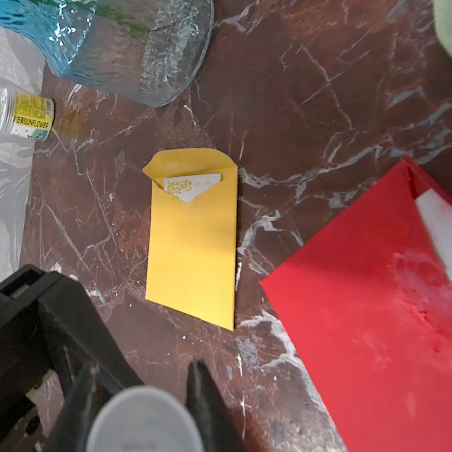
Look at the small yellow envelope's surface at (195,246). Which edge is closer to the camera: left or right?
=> right
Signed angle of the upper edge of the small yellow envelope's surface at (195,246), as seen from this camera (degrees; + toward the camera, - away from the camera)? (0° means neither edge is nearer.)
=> 0
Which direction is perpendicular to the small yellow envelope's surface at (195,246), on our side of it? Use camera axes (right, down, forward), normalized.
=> (-0.68, -0.03, -0.73)
